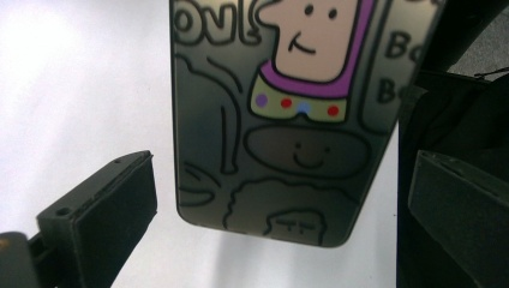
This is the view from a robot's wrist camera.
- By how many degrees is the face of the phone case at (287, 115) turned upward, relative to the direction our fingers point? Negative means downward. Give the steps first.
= Normal (right, down, forward): [-0.13, 0.45, -0.89]
Fingers: [0.00, -0.30, 0.95]
Result: -9
